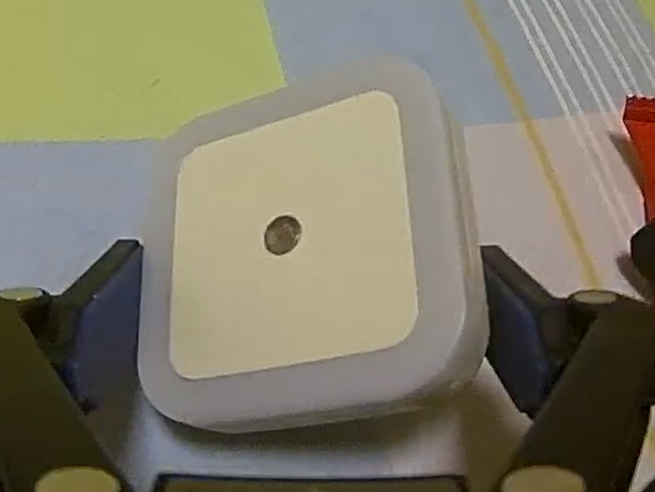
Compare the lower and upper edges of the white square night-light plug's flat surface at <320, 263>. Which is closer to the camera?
The lower edge.
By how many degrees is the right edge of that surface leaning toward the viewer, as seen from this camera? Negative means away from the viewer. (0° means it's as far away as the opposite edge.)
31
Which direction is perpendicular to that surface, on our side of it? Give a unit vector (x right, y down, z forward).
x=-0.48, y=-0.30, z=-0.82
